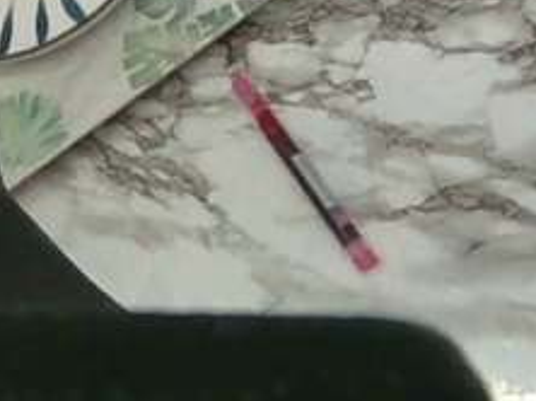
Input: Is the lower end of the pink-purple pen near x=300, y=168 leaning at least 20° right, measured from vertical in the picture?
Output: Yes
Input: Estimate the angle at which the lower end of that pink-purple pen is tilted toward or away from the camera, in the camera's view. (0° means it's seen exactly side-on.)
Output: Toward by 26°
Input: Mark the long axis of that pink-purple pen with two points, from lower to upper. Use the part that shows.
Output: x=372, y=268 and x=234, y=74
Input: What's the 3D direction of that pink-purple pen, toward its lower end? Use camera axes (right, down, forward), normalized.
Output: x=0.48, y=0.77, z=-0.42
